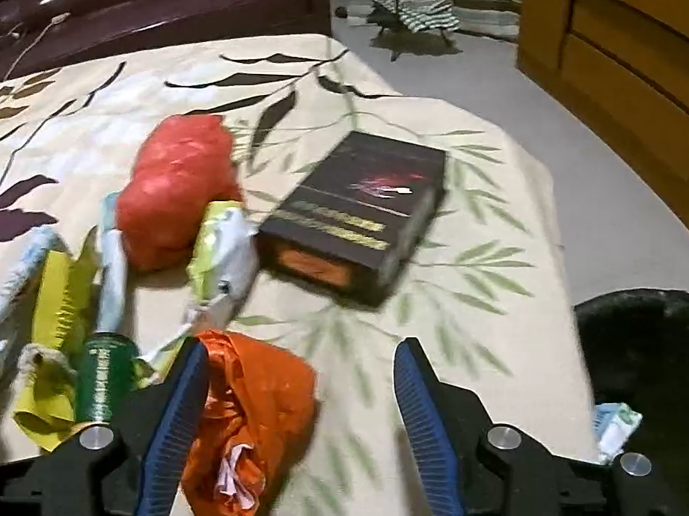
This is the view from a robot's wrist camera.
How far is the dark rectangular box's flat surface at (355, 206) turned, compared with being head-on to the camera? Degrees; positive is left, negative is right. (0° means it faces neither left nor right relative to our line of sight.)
2
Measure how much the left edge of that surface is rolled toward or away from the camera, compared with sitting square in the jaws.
6° away
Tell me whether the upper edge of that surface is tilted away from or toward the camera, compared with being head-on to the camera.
away
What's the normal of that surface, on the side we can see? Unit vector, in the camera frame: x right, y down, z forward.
[-0.03, -0.70, -0.71]
